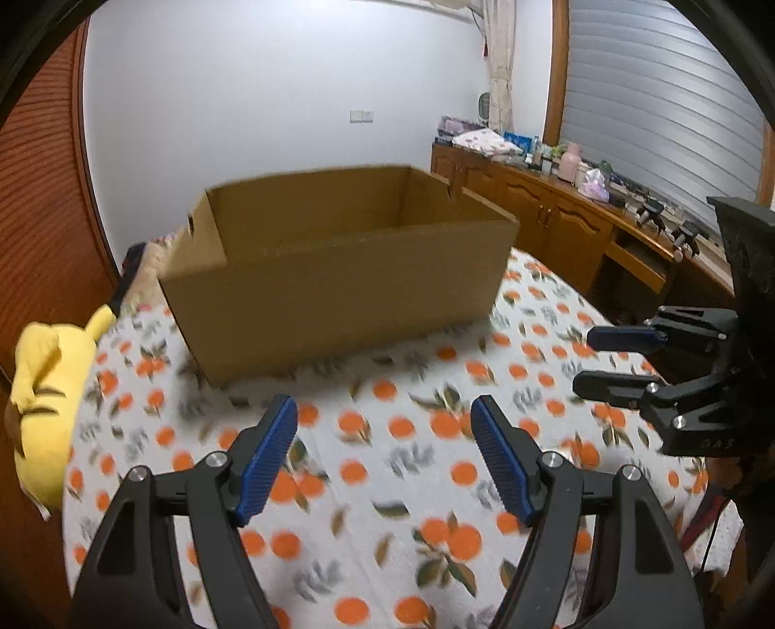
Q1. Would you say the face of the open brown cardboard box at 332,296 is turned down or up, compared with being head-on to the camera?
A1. Down

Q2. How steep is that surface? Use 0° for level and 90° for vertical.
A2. 87°

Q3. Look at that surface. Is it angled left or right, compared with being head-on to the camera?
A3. Right

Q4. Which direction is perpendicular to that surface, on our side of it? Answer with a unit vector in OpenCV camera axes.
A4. x=0.39, y=0.64, z=-0.66

